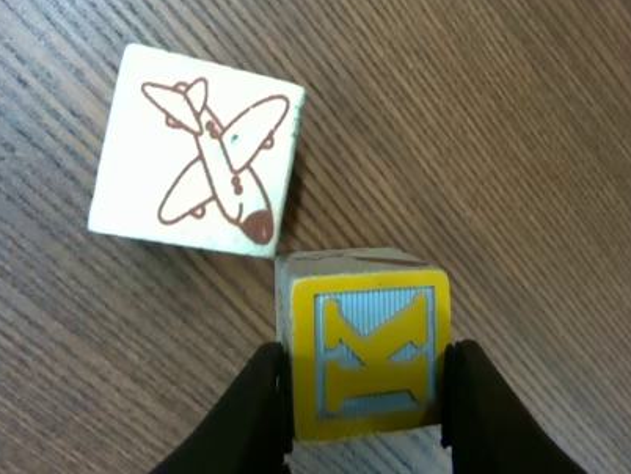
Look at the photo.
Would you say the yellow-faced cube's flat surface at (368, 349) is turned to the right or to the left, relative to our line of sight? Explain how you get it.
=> Normal (right, down, forward): [0.09, 0.03, -1.00]
Result: right
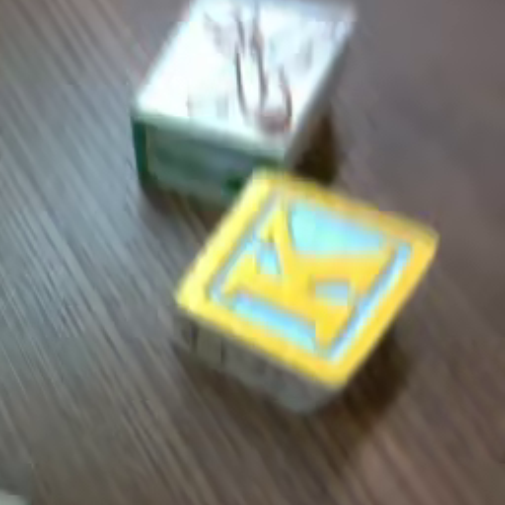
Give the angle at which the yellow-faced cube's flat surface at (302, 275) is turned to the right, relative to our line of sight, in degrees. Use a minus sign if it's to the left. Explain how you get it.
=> Normal (right, down, forward): [0.07, -0.36, -0.93]
Result: 7
